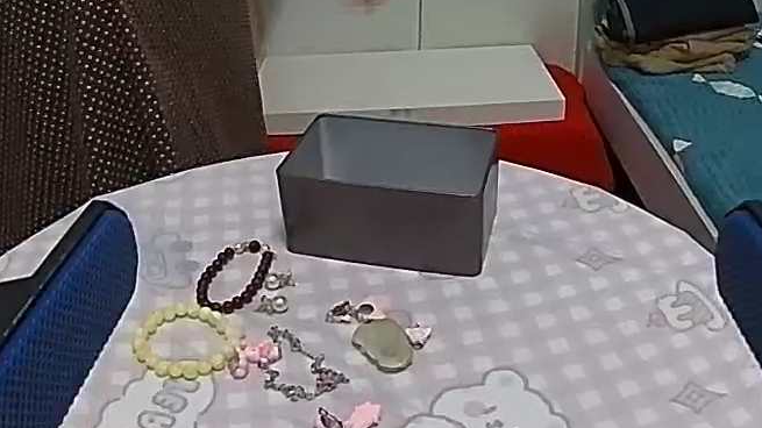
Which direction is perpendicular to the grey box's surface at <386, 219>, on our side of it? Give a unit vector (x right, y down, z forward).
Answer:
x=-0.26, y=0.55, z=-0.79
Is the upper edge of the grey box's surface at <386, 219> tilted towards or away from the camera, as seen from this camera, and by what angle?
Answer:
35 deg towards
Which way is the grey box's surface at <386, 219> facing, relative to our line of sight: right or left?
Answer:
left
